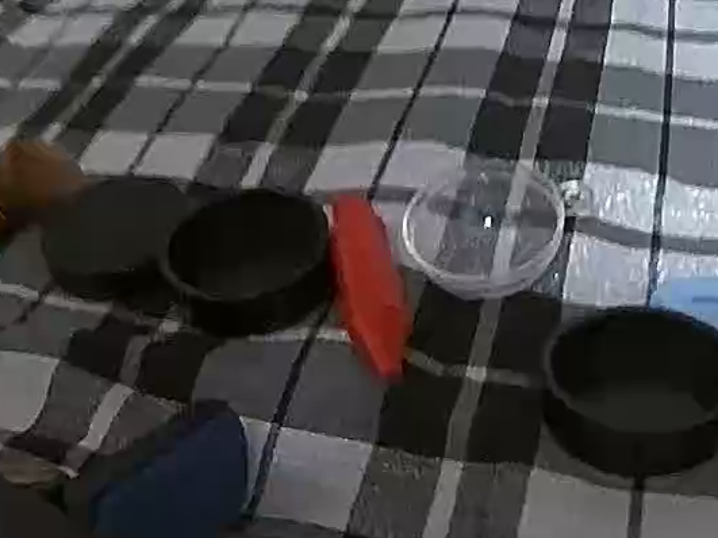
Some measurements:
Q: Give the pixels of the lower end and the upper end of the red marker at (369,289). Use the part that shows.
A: (387,382) and (352,196)
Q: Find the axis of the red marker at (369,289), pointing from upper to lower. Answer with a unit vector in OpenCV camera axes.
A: [0.13, 0.72, -0.68]
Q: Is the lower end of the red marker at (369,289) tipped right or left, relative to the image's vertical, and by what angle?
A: right by 11°
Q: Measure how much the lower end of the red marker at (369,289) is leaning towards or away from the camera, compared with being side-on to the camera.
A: towards by 42°
